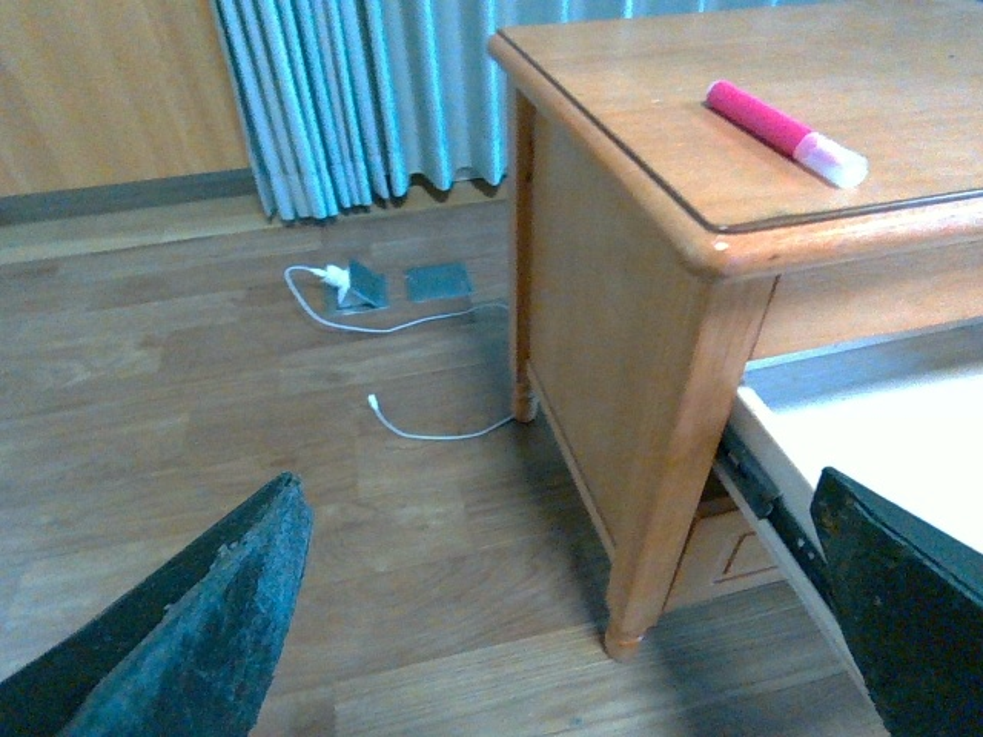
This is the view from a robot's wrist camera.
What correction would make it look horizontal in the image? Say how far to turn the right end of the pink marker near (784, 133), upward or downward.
Turn it 31 degrees upward
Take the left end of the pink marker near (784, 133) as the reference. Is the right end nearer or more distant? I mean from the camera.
Nearer
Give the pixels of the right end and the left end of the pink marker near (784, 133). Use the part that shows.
(863, 180) and (709, 88)
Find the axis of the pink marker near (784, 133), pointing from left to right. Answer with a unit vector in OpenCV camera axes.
[0.25, 0.63, -0.73]
